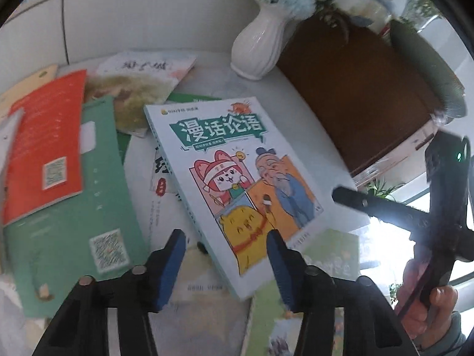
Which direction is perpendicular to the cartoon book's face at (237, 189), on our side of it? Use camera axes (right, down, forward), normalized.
[0.41, -0.49, -0.77]

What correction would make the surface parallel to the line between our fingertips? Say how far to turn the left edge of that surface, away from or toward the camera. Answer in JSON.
{"turn": "away", "degrees": 20}

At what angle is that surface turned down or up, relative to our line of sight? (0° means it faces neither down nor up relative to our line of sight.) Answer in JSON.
{"direction": "up", "degrees": 29}

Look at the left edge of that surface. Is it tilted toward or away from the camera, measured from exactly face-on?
Toward.

